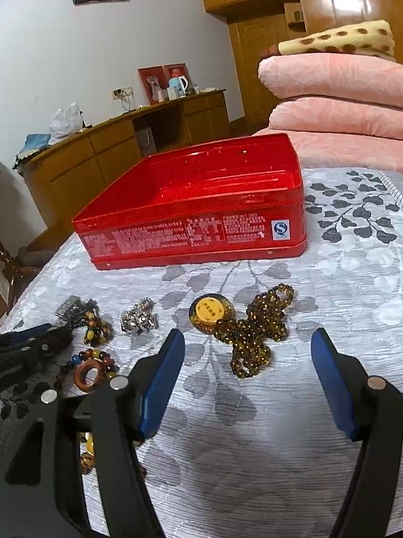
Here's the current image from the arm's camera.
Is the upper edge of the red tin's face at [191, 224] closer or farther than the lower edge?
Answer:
Closer.
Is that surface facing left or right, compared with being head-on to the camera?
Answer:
Left.
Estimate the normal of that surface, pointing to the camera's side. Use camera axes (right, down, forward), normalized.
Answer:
x=-0.22, y=0.65, z=-0.73
